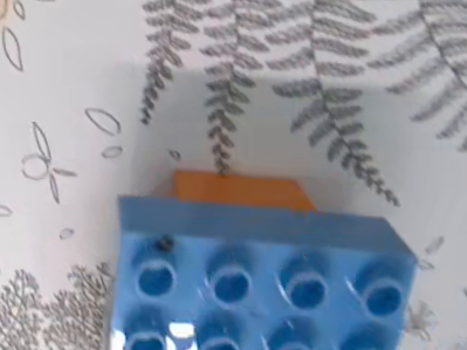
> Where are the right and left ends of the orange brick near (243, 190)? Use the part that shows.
(316, 197) and (173, 184)
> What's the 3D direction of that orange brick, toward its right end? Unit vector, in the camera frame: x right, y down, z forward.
(0.97, 0.08, 0.21)
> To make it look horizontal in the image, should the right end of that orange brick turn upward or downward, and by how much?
turn it up by 5 deg
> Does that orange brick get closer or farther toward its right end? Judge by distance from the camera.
farther
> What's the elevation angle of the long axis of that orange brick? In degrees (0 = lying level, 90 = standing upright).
2 deg
